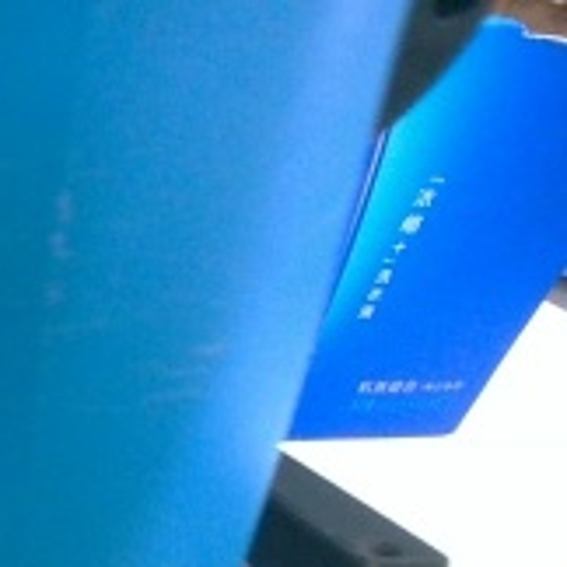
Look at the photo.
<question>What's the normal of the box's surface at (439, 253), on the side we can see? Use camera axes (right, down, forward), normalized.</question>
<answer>x=0.49, y=0.46, z=-0.74</answer>
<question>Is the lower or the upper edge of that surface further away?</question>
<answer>the lower edge</answer>
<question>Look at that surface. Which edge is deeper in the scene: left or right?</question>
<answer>the right edge</answer>
